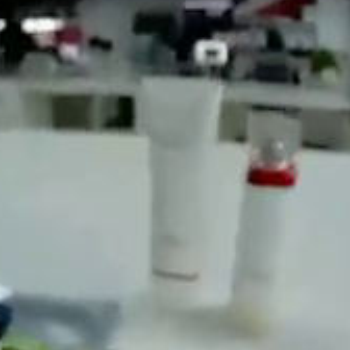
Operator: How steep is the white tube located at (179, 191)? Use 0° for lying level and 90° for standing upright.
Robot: 87 deg
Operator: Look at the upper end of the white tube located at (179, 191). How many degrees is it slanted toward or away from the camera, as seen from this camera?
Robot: toward by 16 deg
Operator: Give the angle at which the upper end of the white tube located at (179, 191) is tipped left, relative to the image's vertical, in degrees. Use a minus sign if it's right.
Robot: -2
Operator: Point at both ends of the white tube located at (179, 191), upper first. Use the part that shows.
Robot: (181, 78) and (172, 304)
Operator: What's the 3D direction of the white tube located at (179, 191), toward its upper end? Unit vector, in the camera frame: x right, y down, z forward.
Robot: x=0.03, y=-0.98, z=-0.22
